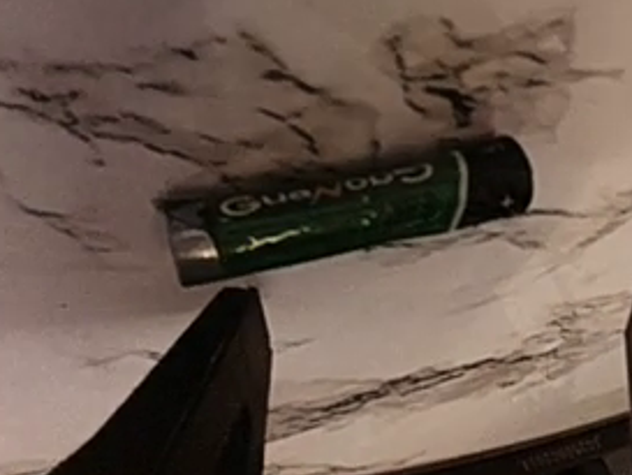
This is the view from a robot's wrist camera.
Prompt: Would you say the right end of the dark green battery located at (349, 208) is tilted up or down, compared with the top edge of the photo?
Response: up

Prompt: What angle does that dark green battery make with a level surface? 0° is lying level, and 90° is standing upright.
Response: 1 degree

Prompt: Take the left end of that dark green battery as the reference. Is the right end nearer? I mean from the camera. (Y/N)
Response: N

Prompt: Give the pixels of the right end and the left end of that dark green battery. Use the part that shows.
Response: (530, 164) and (165, 242)

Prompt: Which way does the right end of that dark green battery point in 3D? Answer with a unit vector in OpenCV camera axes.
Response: (0.96, -0.21, 0.16)

